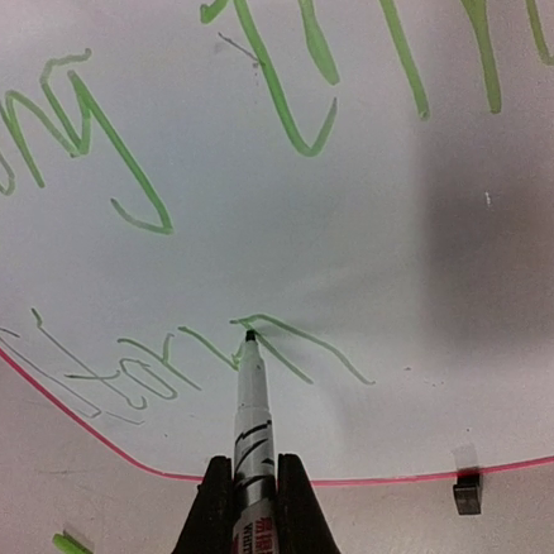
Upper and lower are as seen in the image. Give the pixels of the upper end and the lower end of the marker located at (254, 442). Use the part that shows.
(251, 330) and (257, 553)
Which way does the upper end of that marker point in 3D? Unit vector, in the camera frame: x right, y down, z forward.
(-0.07, -0.35, 0.93)
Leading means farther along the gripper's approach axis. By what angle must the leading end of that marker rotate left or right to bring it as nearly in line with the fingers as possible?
Turn it 1° right.
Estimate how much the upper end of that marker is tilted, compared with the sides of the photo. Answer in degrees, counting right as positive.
-2
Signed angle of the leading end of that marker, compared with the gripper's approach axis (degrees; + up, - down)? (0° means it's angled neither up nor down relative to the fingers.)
-9
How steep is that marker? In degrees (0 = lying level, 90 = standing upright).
37°.
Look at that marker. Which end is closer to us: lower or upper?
The lower end.
